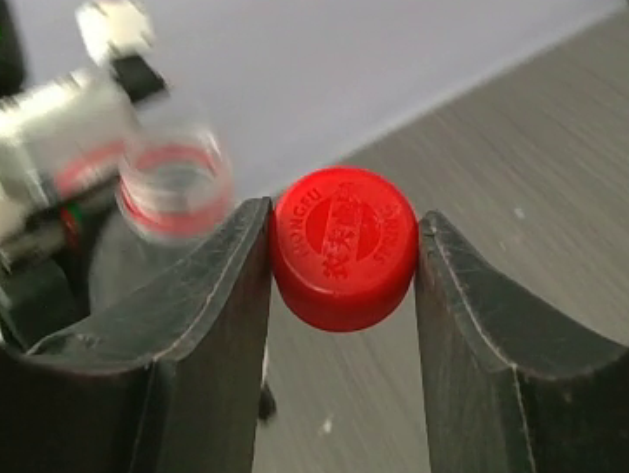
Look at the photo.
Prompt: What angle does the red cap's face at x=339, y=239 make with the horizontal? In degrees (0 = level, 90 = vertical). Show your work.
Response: Normal (right, down, forward): [-0.01, -0.40, -0.92]
Up: [-0.36, -0.67, -0.65]
Result: 30 deg

